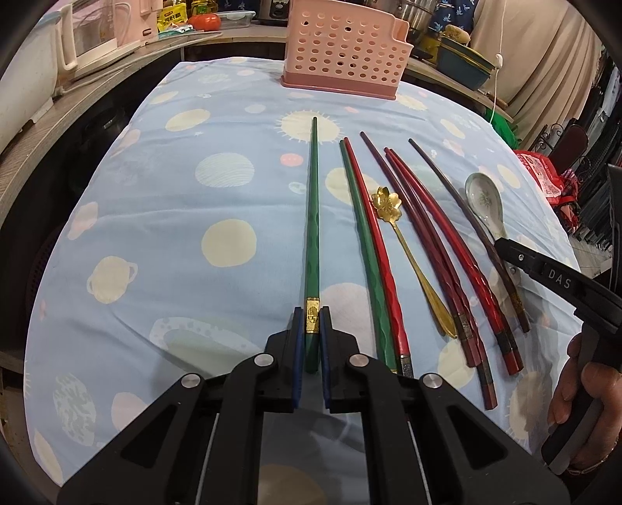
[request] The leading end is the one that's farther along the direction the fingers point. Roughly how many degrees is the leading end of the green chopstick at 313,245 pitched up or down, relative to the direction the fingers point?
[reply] up by 43°
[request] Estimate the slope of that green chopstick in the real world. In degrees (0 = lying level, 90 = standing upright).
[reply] 1°
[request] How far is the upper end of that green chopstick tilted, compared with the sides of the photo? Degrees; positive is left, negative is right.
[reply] -1
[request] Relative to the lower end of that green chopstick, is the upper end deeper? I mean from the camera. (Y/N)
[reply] Y
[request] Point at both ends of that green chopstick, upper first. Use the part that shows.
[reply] 314,117 and 311,373
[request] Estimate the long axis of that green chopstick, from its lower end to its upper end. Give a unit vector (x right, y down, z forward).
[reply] [0.01, -0.85, 0.53]
